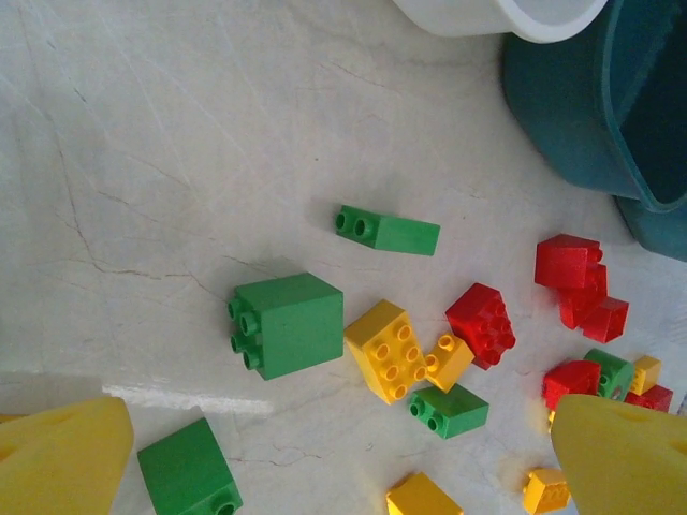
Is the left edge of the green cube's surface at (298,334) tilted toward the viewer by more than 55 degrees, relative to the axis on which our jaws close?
no

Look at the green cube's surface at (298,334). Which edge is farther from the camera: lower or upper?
lower

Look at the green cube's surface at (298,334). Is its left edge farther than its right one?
no

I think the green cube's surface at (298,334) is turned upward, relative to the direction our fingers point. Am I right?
yes

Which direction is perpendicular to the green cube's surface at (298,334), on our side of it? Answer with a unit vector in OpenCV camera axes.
[0.54, 0.23, -0.81]

